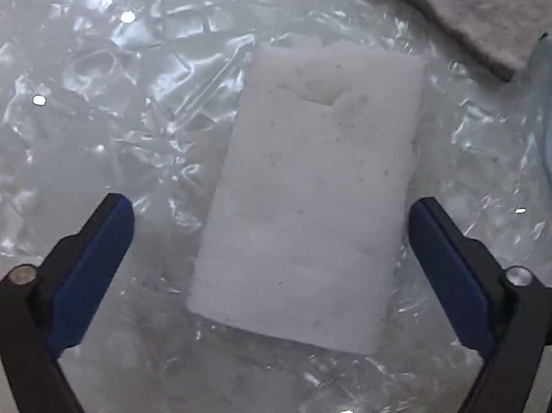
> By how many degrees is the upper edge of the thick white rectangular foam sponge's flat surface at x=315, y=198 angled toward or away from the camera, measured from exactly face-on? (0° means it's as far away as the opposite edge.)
away by 4°
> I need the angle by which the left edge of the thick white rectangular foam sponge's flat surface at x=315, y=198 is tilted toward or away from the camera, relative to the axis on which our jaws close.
away by 4°
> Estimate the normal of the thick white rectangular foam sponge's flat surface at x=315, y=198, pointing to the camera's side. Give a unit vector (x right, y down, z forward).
x=-0.03, y=-0.05, z=-1.00
